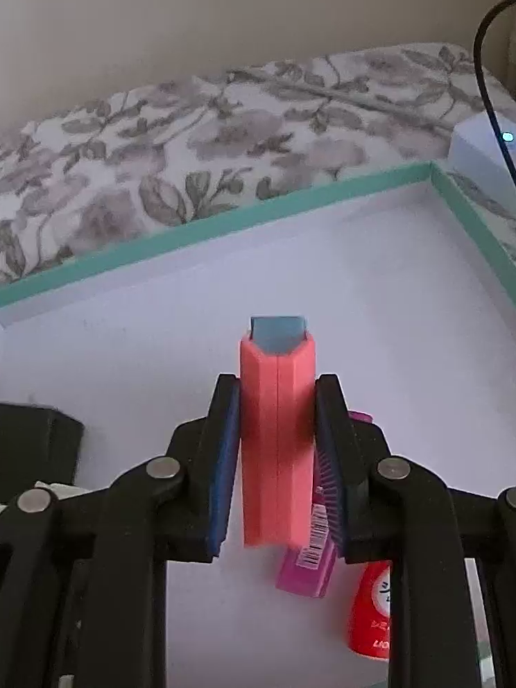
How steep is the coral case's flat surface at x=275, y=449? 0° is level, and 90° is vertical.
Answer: 40 deg.
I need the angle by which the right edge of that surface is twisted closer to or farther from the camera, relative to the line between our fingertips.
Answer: Farther by 2 deg.
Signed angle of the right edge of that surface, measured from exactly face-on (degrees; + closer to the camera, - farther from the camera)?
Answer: -3
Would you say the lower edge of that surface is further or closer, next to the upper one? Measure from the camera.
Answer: Further.
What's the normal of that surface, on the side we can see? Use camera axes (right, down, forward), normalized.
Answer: (0.01, 0.20, -0.98)
